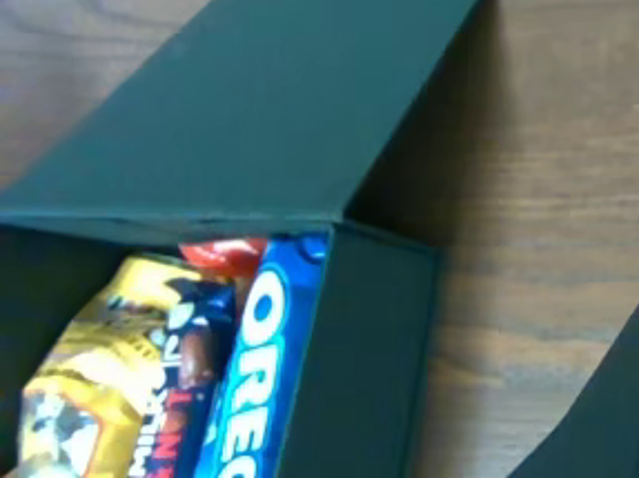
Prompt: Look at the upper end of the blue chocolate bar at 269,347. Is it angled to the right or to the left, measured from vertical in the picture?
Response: Right

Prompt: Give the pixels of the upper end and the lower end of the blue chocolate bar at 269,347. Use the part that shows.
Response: 301,232 and 233,477

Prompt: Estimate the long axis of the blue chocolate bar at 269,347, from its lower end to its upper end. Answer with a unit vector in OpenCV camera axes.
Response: x=0.19, y=-0.96, z=0.21

